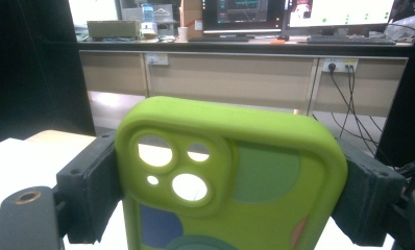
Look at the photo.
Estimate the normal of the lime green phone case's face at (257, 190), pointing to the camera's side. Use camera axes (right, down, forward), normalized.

(-0.11, 0.35, -0.93)

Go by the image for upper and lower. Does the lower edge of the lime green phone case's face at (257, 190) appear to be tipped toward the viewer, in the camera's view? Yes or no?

no

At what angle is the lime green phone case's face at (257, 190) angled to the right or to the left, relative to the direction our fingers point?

left by 9 degrees

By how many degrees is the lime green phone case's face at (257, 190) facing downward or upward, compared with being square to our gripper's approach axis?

down by 3 degrees

